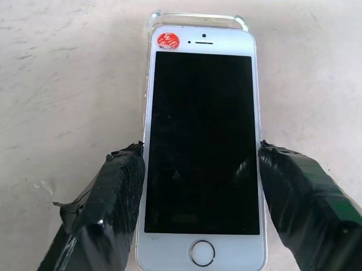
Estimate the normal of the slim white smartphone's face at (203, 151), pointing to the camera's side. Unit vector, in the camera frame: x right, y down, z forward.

x=0.07, y=-0.26, z=-0.96

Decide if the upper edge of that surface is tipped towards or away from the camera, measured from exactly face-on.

away

